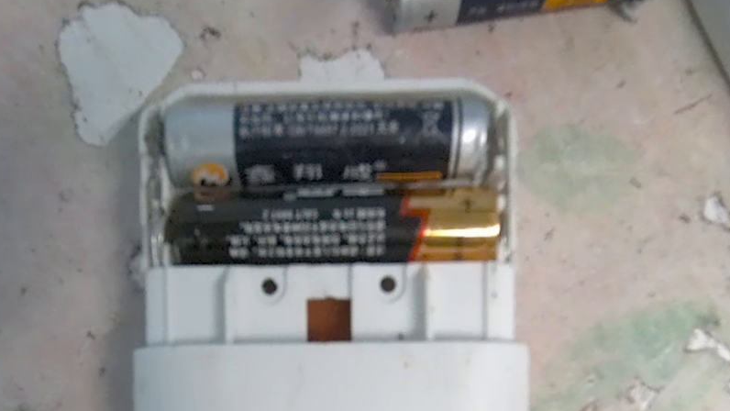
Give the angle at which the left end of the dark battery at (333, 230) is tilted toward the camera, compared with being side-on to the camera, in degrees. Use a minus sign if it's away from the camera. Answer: 0
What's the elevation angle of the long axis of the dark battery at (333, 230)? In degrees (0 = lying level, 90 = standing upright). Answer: 3°
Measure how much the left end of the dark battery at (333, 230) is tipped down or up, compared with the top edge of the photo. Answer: down by 2°
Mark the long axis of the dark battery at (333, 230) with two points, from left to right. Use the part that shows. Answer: (165, 238) and (501, 223)
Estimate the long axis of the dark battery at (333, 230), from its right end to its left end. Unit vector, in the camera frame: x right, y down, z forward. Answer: x=-1.00, y=0.03, z=-0.04
